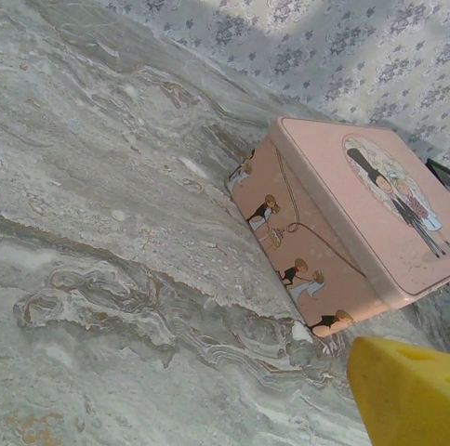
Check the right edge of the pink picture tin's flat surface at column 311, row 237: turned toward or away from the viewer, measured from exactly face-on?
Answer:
toward the viewer
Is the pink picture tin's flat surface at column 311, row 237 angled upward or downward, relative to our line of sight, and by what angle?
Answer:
10 degrees downward
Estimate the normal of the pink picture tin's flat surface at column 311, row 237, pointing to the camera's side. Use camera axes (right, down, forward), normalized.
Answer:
x=-0.70, y=0.13, z=-0.70
